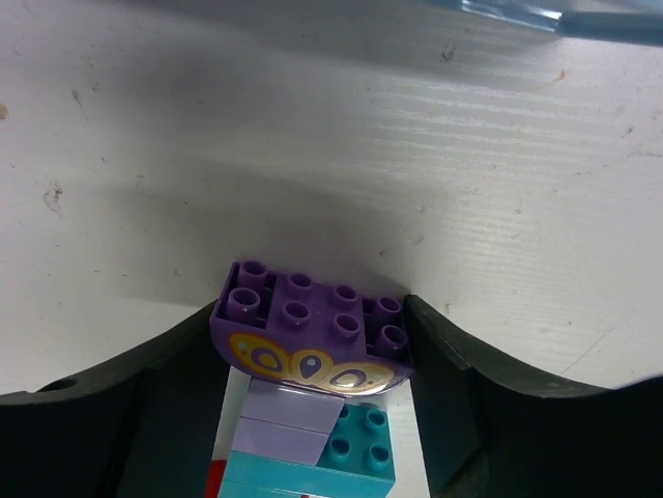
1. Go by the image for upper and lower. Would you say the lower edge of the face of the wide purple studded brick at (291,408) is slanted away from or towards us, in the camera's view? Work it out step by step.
Normal (right, down, forward): [-0.03, 0.50, -0.87]
Result: Away from us
